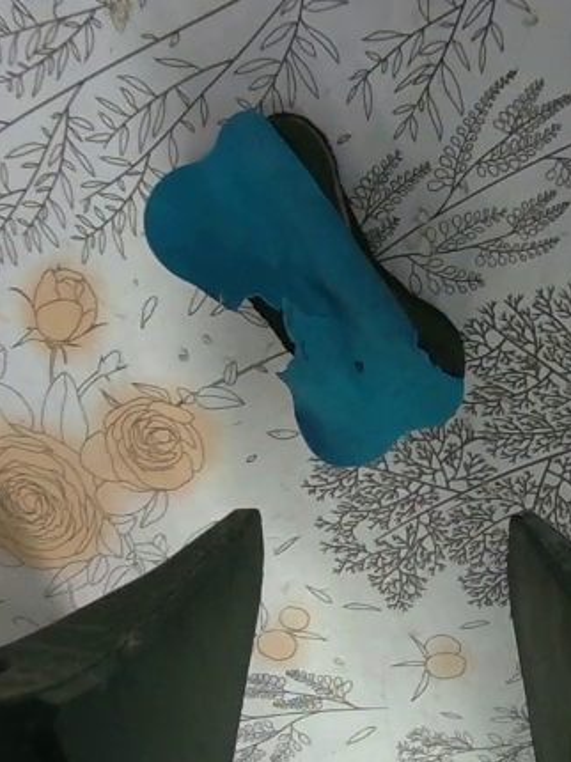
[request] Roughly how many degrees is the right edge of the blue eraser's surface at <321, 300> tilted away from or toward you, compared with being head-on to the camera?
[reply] Toward by 7°.
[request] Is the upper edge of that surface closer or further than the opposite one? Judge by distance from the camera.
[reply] Closer.
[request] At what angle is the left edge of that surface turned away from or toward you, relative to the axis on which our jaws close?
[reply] Away by 2°.
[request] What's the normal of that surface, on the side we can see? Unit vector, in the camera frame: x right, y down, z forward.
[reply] (-0.16, 0.37, -0.91)
